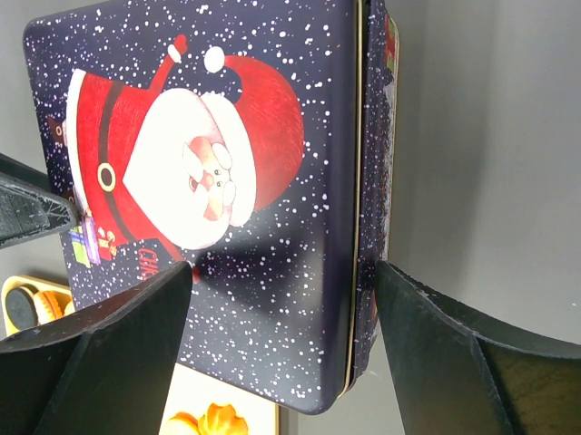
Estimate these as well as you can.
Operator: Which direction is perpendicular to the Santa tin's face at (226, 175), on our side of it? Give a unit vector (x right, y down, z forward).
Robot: [-0.44, 0.17, -0.88]
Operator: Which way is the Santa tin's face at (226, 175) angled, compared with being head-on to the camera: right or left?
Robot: Left.
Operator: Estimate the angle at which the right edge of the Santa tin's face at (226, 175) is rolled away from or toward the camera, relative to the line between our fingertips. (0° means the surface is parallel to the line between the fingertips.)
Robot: Toward the camera by 27 deg.
